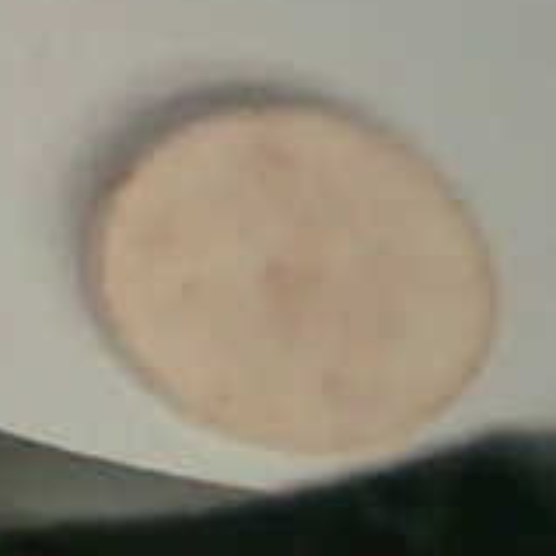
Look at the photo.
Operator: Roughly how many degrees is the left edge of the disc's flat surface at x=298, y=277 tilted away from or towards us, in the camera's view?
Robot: Towards us by 24°.
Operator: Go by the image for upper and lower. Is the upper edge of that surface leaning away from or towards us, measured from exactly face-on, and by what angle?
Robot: Towards us by 1°.
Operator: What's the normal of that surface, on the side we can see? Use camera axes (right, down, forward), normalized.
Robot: [0.40, 0.02, -0.92]
